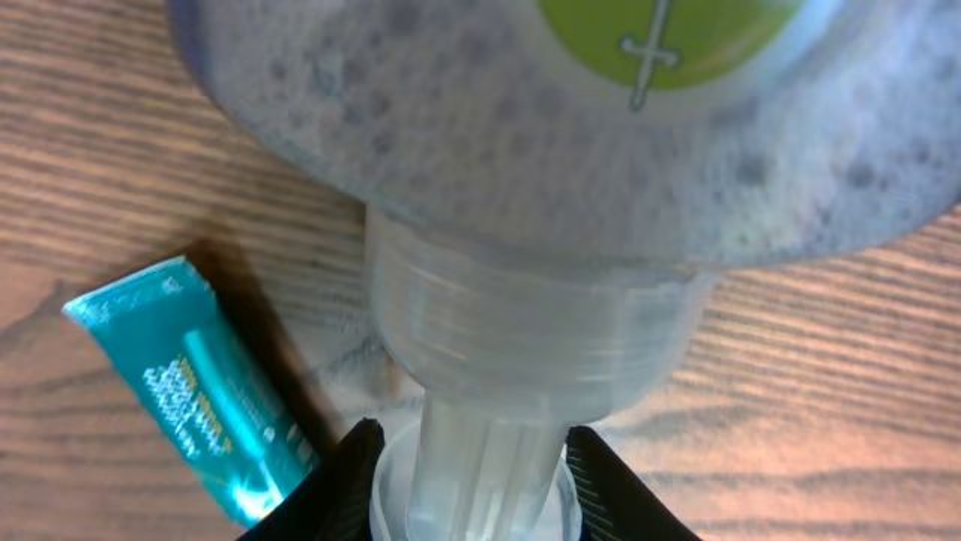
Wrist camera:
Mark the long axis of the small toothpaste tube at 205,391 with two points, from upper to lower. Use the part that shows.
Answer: 125,275 and 282,501
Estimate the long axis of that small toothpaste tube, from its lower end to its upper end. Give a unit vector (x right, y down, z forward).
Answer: [-0.42, -0.87, -0.25]
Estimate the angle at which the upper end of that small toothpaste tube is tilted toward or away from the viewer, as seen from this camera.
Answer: 12° toward.
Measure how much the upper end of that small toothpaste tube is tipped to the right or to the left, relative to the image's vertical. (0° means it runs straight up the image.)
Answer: 35° left.
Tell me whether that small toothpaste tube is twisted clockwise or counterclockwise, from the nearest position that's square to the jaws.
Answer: CCW.
